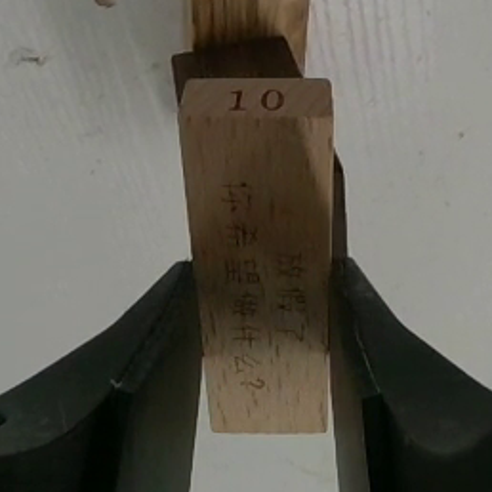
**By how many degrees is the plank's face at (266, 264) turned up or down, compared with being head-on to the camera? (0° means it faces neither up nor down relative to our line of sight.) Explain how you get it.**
Normal (right, down, forward): [-0.07, 0.55, -0.83]
Result: down by 35°

